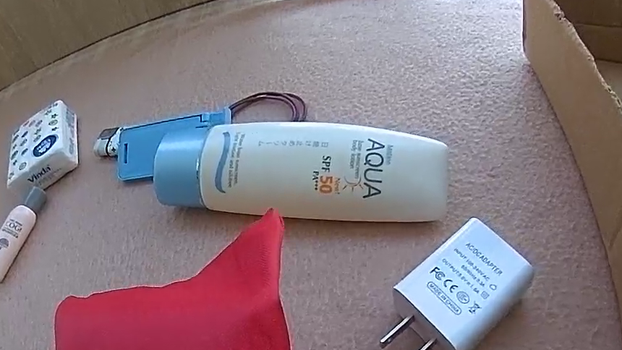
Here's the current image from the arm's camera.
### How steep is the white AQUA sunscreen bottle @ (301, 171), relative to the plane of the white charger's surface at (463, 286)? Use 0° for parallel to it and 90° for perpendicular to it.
4 deg

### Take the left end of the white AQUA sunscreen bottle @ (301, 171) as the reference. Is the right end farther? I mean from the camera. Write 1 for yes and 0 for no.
0

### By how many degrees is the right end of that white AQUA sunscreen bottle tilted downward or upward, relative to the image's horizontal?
Downward by 3 deg

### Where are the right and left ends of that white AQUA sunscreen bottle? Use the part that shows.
(447, 184) and (153, 170)

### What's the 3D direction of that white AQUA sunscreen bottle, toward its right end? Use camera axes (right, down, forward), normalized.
(0.97, 0.04, -0.24)

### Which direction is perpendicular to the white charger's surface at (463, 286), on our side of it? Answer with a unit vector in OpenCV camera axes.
(-0.22, -0.65, -0.73)

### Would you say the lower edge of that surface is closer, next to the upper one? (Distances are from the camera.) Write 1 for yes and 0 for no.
1

